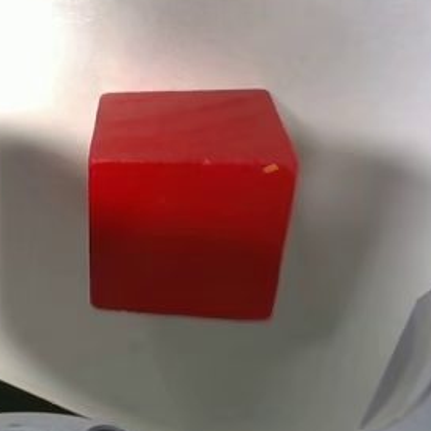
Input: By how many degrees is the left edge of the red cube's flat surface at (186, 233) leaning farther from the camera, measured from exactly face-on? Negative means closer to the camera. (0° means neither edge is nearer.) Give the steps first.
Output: Normal (right, down, forward): (0.07, 0.49, -0.87)
Result: -2
